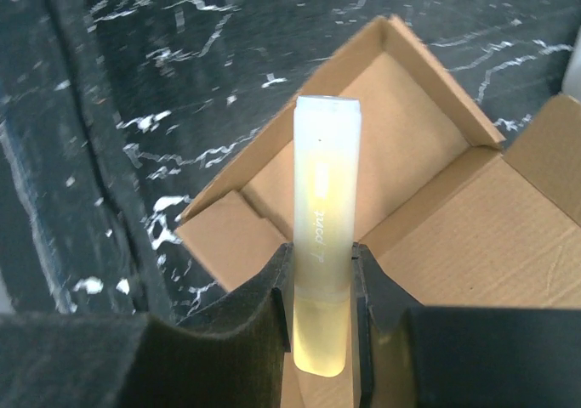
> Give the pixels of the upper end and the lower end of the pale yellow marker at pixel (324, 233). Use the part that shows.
(327, 96) and (320, 376)
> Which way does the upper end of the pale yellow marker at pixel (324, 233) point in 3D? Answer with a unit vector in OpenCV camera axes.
x=0.00, y=-0.95, z=-0.32
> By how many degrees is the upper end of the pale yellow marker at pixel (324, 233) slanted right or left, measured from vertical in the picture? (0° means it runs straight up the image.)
Right by 2 degrees.
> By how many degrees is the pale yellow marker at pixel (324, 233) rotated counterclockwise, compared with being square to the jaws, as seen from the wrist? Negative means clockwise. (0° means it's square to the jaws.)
-3
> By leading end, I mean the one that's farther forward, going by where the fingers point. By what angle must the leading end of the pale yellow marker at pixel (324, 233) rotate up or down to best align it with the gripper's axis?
Turn it down by 59 degrees.
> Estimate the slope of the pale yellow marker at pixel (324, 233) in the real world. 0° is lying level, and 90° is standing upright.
9 degrees.
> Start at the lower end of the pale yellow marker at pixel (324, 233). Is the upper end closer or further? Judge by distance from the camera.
Closer.
